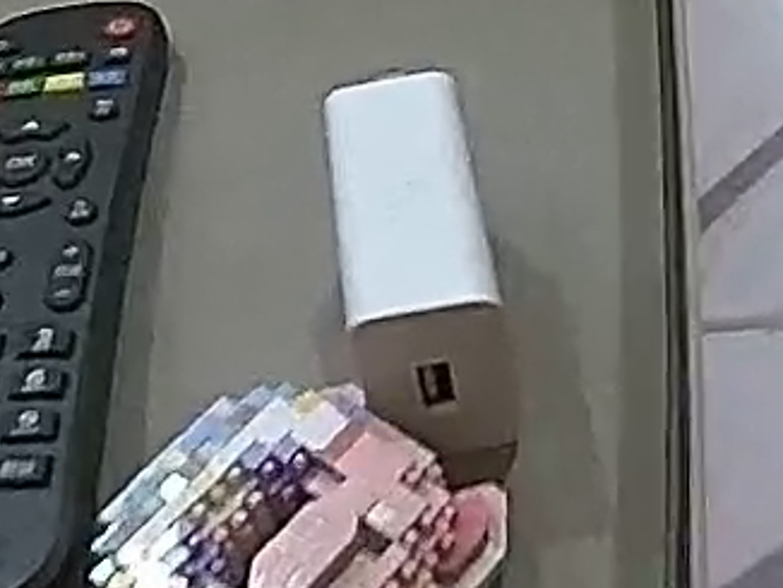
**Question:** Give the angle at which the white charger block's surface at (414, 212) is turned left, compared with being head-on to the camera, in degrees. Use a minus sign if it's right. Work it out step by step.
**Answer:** Normal (right, down, forward): (-0.18, -0.60, -0.78)
Result: 13

